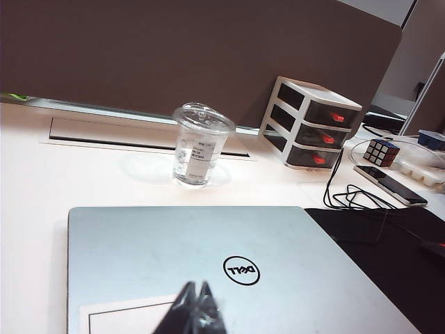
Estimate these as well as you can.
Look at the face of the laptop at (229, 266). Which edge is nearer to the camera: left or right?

the left edge

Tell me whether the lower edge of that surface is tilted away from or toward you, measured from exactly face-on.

toward me

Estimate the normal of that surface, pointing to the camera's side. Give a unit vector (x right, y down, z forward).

[0.27, -0.87, -0.42]

